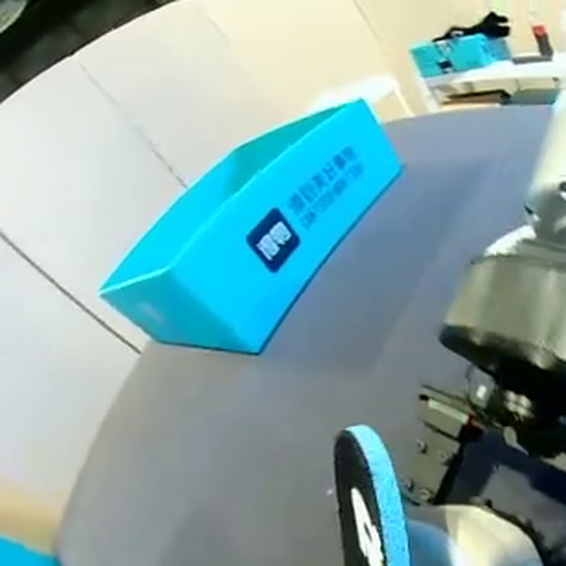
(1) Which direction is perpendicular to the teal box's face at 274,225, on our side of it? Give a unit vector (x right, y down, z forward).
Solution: x=0.63, y=-0.02, z=-0.77
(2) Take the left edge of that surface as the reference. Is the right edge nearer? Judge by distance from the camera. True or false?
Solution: False.
